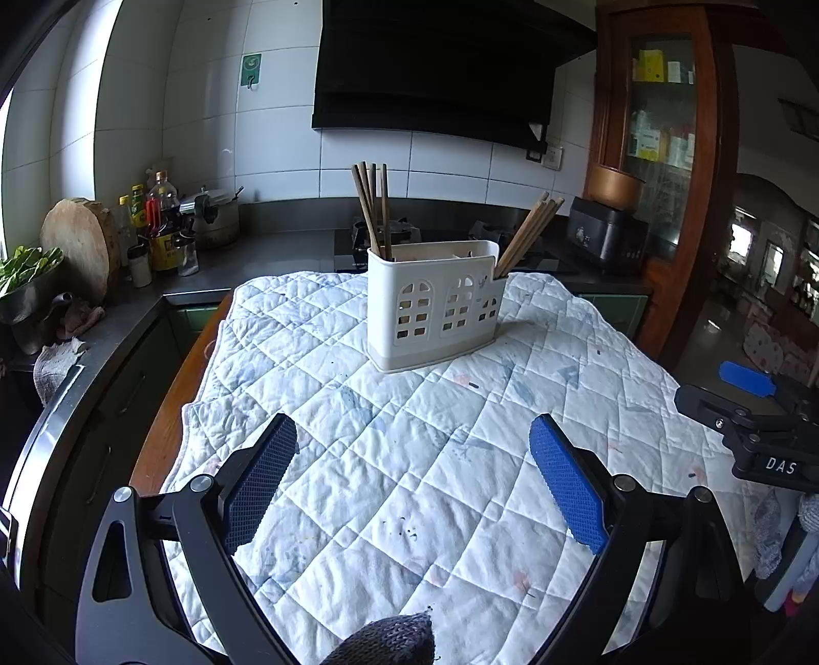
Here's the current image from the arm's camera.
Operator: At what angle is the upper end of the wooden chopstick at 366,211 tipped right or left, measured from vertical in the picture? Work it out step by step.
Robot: Ends: upper 355,164; lower 378,259
Result: 14 degrees left
